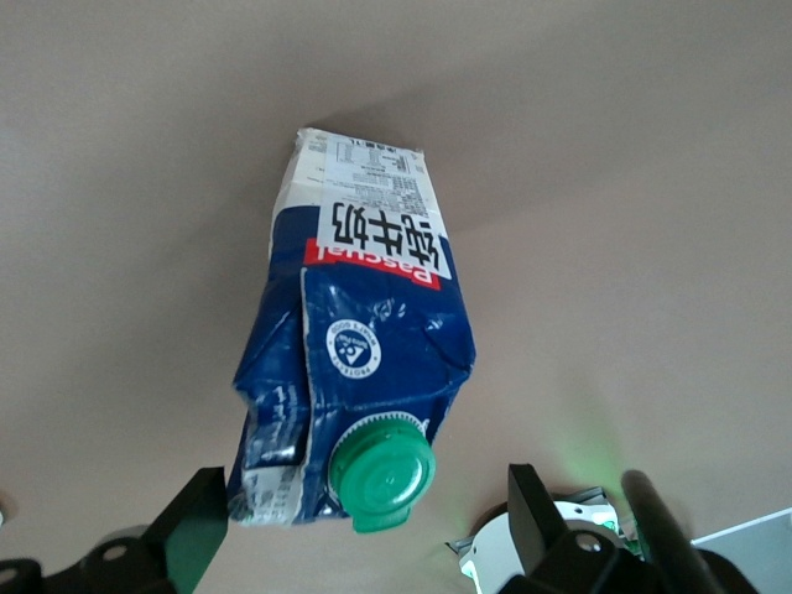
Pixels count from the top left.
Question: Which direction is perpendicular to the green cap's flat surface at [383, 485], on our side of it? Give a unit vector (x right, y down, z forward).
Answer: (0.22, 0.35, -0.91)

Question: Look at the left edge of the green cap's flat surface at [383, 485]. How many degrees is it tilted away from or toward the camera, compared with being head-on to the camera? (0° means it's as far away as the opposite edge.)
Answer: 15° toward

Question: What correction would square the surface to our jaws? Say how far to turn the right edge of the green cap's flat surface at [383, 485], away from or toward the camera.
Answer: Turn it 12° toward the camera

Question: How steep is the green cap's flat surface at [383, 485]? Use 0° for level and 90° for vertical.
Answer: 15°

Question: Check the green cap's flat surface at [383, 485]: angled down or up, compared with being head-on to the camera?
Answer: Down

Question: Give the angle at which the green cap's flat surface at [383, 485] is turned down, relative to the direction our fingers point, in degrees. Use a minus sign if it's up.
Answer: 15

